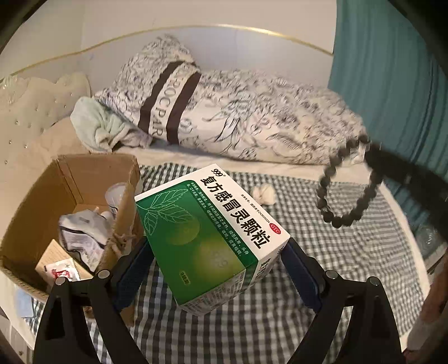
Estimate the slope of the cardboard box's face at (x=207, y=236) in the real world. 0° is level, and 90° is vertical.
5 degrees
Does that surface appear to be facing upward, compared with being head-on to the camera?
Yes
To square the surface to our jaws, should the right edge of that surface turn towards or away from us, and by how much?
Turn it 1 degree away from us
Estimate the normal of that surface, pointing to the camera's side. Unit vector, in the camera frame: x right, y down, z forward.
[0.02, -0.75, -0.66]
